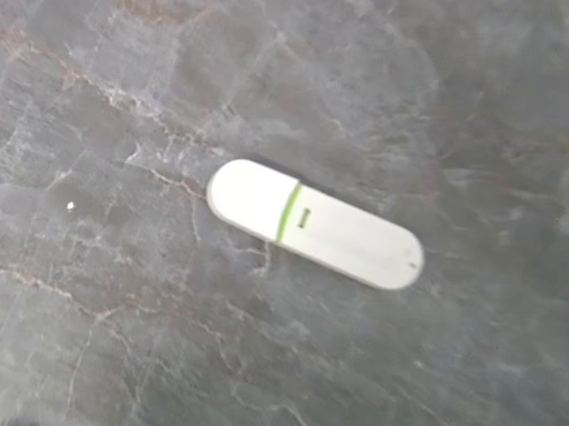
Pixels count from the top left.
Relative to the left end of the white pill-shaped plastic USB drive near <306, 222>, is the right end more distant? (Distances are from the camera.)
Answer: Yes
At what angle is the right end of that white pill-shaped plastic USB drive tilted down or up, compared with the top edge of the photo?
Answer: Down by 24 degrees
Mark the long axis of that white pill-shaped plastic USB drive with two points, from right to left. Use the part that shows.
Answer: <419, 273> and <210, 178>
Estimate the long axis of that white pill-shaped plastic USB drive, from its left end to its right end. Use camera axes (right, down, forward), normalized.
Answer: [0.85, 0.41, 0.32]
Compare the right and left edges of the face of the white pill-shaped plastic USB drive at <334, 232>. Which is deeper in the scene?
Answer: Right
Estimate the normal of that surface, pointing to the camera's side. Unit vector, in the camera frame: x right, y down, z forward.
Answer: [0.38, -0.05, -0.92]
